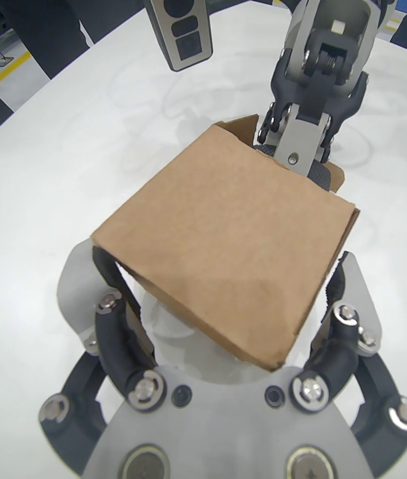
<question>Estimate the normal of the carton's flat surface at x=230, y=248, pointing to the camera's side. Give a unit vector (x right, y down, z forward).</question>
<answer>(-0.03, -0.35, -0.94)</answer>
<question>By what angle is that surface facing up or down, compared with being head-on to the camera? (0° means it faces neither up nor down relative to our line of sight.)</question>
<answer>18° up.</answer>
